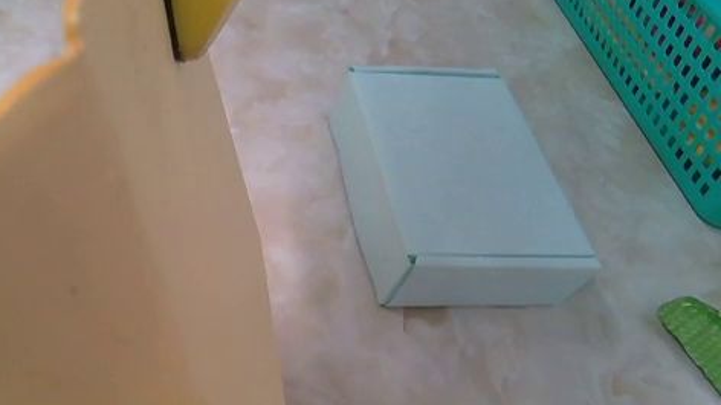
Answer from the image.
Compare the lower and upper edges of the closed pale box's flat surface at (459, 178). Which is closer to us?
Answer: lower
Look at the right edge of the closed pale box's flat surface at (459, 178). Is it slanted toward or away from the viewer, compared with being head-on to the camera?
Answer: away
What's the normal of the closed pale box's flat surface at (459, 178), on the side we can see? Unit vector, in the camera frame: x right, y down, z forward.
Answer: x=0.26, y=-0.65, z=-0.71
